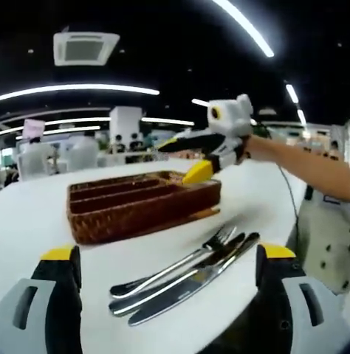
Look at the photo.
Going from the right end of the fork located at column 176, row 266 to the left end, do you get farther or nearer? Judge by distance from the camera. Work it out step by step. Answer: Ends: left column 111, row 295; right column 235, row 226
Axis, right to left (right, down, forward): x=-0.76, y=0.14, z=-0.64
Result: nearer
